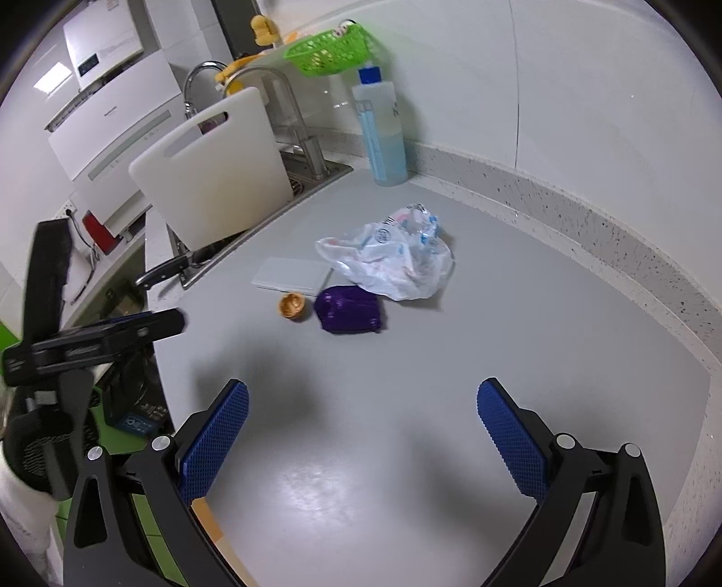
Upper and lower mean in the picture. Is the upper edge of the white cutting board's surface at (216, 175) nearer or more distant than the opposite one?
Nearer.
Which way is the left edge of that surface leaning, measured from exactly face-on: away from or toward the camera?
Toward.
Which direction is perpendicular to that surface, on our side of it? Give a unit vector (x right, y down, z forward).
x=0.65, y=0.58, z=-0.49
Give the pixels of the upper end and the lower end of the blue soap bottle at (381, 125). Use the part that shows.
(368, 66) and (391, 186)
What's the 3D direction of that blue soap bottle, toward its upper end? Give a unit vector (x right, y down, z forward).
x=-0.20, y=-0.64, z=-0.74
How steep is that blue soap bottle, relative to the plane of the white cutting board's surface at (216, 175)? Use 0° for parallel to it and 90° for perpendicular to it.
8 degrees.
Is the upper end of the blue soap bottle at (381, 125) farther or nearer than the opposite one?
Nearer.
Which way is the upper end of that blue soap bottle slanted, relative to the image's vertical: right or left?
Left.
